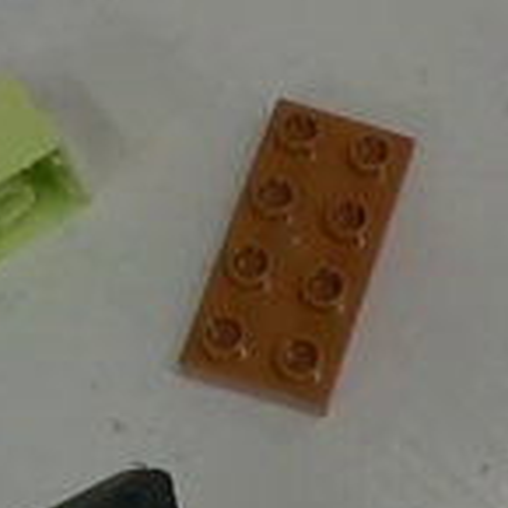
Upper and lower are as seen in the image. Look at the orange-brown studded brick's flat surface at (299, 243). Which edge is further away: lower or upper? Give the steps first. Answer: Normal (right, down, forward): [-0.07, -0.34, -0.94]
Result: the upper edge
